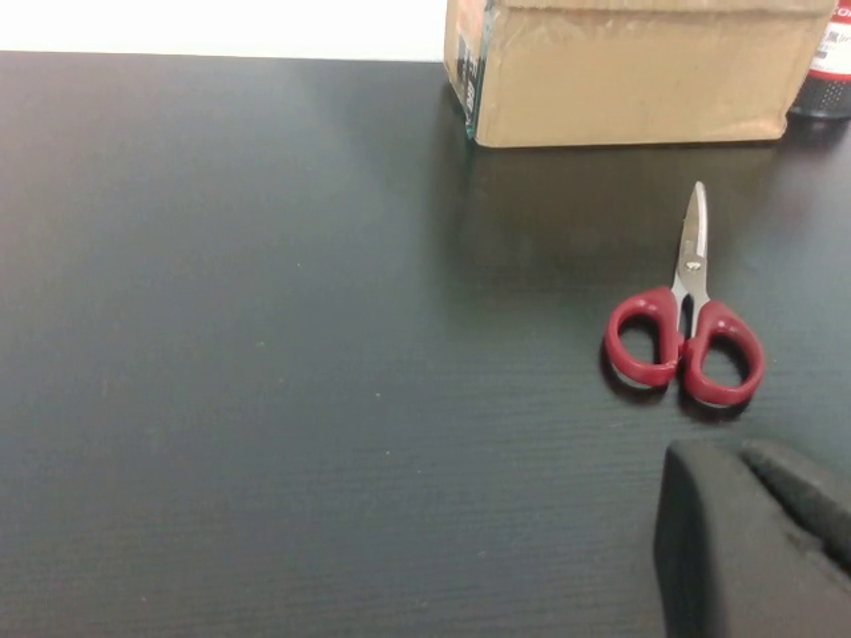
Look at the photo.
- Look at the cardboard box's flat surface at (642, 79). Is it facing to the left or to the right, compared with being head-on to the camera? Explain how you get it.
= Normal (right, down, forward): (0.17, 0.69, -0.70)
Result: Right
